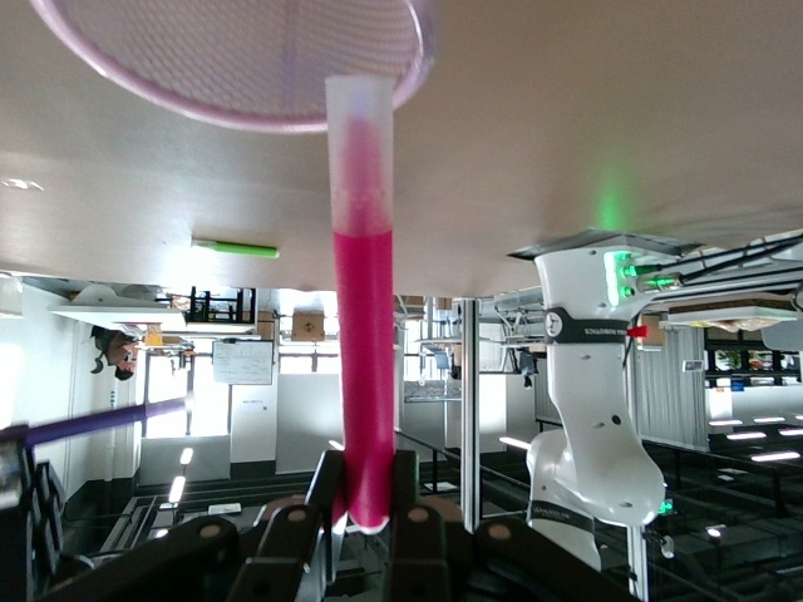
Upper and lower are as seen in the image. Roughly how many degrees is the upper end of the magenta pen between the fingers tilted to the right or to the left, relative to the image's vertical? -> 1° to the left.
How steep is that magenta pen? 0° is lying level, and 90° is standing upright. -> 61°.
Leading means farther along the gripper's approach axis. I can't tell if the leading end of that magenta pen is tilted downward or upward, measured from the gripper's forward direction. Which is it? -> Downward.
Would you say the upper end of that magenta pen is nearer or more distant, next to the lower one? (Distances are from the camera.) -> Nearer.
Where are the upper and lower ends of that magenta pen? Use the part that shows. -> (361, 75) and (369, 532)
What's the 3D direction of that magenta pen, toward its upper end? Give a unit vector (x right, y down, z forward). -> (0.01, -0.92, -0.38)
